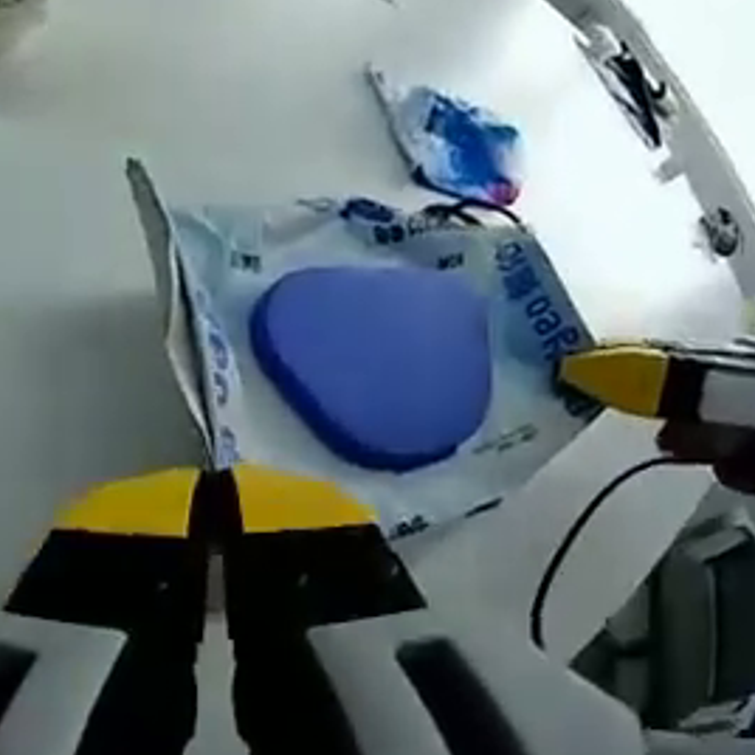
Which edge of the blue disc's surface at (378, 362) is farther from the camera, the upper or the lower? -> Upper
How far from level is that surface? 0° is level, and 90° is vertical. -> 8°
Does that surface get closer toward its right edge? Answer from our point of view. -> No
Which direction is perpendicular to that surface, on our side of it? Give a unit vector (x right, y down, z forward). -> [0.59, -0.35, -0.73]
